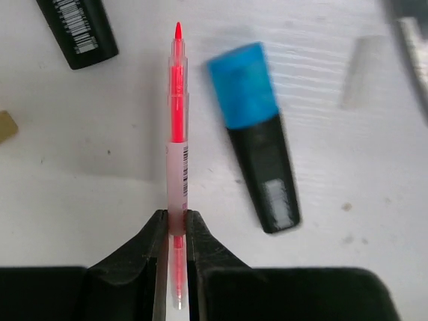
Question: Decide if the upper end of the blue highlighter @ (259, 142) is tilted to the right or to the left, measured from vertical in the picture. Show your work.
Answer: Ends: upper (233, 49); lower (283, 231)
Result: to the left

